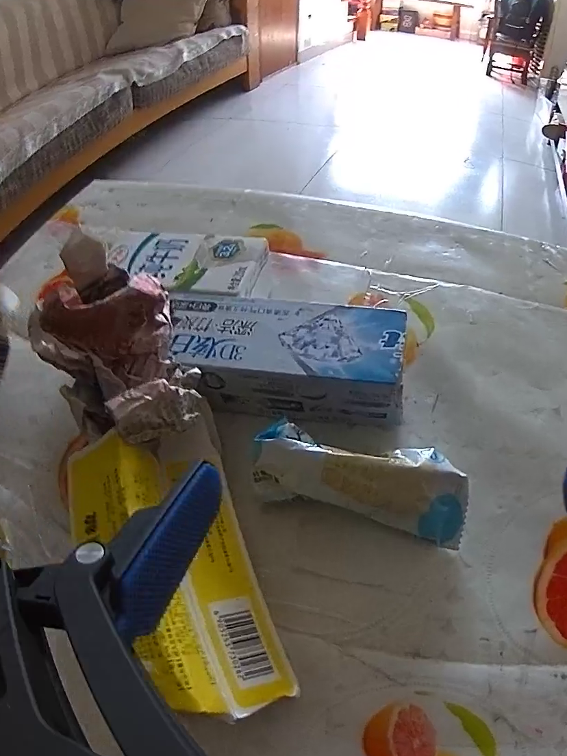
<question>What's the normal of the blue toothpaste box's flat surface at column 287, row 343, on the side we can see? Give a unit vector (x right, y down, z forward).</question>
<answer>x=-0.12, y=-0.59, z=-0.80</answer>
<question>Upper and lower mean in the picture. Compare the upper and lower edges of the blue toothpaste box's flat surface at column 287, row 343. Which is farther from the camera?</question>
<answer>the upper edge</answer>
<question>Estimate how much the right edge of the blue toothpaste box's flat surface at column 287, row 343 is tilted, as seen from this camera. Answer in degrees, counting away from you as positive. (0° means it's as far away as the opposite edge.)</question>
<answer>-8</answer>
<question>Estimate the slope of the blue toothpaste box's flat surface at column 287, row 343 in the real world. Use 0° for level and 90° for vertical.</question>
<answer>1 deg</answer>
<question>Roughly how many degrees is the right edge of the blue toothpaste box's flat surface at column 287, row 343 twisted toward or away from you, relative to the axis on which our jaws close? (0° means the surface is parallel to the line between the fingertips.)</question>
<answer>5 deg away from me</answer>
